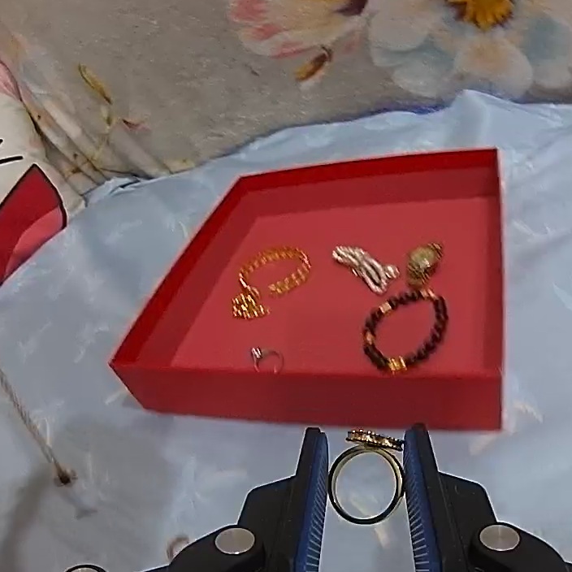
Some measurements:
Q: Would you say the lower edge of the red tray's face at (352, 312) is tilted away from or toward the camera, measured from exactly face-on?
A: Toward the camera.
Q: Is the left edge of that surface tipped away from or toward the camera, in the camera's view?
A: Away from the camera.
